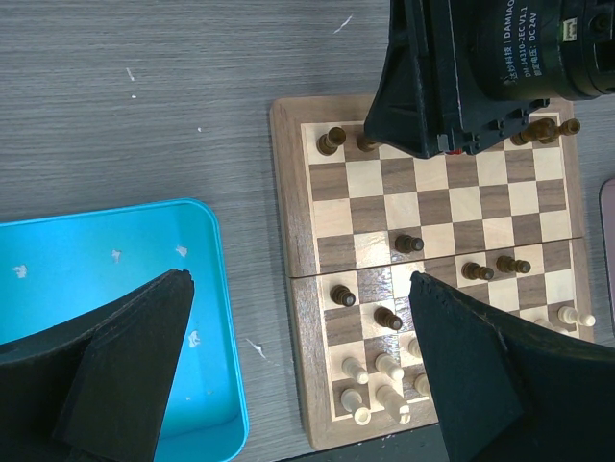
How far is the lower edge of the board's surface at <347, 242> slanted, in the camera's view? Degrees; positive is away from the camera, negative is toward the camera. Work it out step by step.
Normal (right, down, forward): [0.21, 0.00, -0.98]
Result: 1
